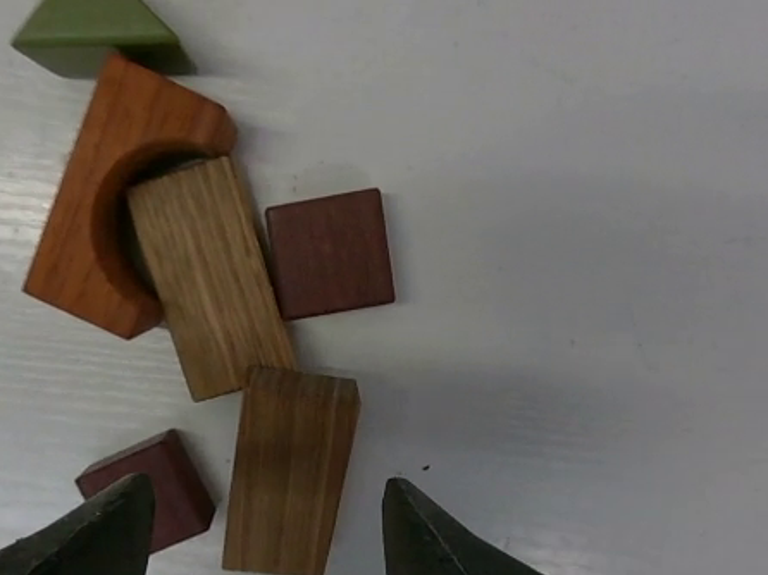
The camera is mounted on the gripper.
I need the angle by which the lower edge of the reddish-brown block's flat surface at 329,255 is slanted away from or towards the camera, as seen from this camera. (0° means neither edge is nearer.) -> Away by 2 degrees.
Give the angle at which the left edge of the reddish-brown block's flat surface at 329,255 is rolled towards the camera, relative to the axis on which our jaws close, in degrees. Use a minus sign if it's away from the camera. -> -1
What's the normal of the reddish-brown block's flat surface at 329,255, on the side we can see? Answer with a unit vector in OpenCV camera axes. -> x=0.10, y=0.07, z=-0.99
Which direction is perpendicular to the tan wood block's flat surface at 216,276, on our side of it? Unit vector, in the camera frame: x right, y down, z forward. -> x=0.14, y=0.08, z=-0.99
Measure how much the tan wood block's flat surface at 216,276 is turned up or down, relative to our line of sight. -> Down by 4 degrees.
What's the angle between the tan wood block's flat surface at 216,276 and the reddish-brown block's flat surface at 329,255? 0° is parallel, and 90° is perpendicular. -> 2 degrees.
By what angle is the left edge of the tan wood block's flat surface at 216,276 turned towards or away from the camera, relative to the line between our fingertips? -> Towards by 1 degree.
